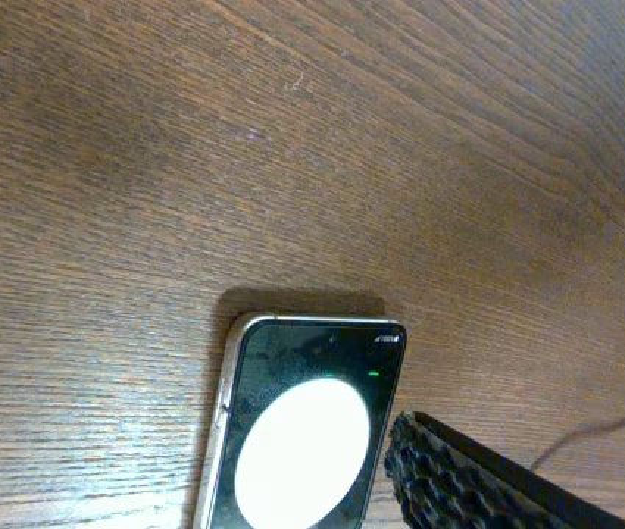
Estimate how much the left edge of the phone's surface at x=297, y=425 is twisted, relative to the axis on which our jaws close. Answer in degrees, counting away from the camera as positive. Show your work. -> Normal (right, down, forward): (0.64, 0.18, -0.75)
Line between the fingertips: (0.96, 0.01, 0.27)
Result: -24
